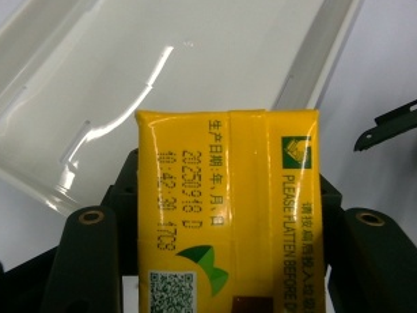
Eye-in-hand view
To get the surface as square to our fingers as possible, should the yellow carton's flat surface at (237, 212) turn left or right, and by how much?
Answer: Turn it right by 1°.
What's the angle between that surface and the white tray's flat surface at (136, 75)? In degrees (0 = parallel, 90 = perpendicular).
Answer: 12°.
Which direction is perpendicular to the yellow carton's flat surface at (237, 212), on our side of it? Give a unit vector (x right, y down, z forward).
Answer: [0.06, -0.08, -1.00]
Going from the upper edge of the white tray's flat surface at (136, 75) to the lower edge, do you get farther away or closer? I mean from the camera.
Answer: Closer.
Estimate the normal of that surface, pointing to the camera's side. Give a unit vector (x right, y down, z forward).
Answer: [0.16, -0.26, -0.95]
